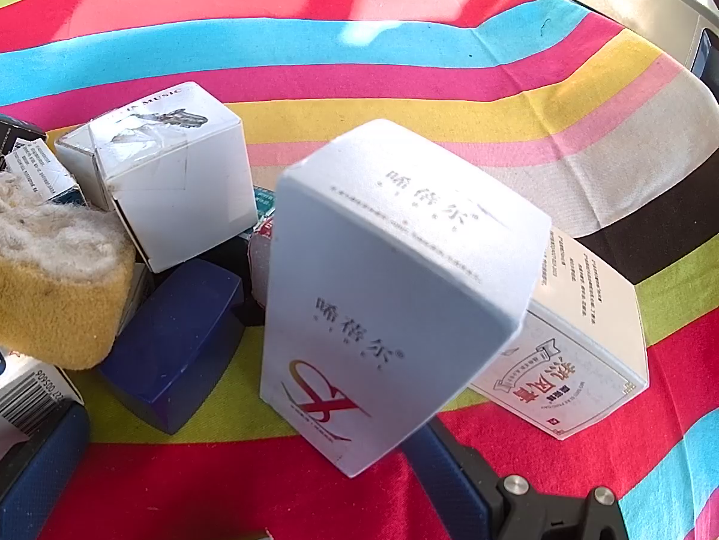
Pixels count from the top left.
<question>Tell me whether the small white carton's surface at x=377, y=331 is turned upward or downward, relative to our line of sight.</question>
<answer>Down.</answer>
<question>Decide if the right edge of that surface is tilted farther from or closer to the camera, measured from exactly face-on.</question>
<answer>Closer.</answer>
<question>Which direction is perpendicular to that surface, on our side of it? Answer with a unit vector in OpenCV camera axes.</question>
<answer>x=-0.52, y=0.51, z=-0.68</answer>
